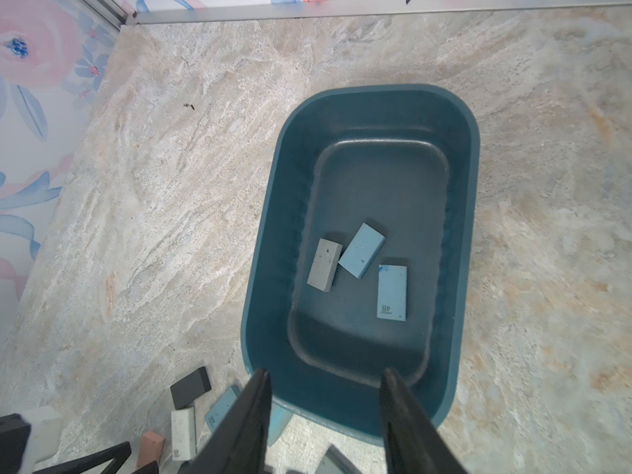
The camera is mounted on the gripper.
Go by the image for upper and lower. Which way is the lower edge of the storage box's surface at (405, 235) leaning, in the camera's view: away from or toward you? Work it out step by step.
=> Normal (right, down, forward): x=-0.37, y=-0.15, z=-0.92
Result: toward
